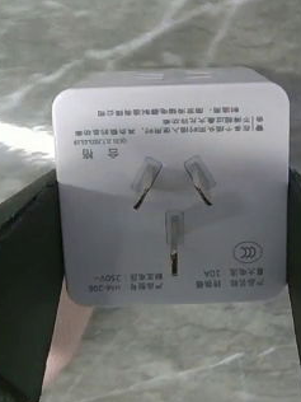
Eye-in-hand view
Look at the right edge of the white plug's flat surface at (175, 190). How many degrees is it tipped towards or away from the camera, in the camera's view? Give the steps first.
Normal (right, down, forward): [-0.06, 0.31, -0.95]
Result: towards the camera by 1°
